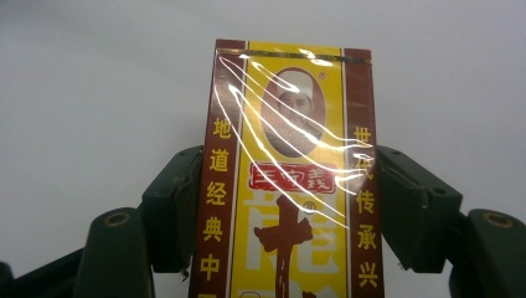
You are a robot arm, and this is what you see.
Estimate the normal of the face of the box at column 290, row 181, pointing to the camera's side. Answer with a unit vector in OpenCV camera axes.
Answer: (0.02, -0.28, -0.96)
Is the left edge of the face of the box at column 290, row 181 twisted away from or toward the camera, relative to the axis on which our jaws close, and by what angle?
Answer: 0 degrees.
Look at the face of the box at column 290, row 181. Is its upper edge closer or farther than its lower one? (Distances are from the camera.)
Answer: Farther.
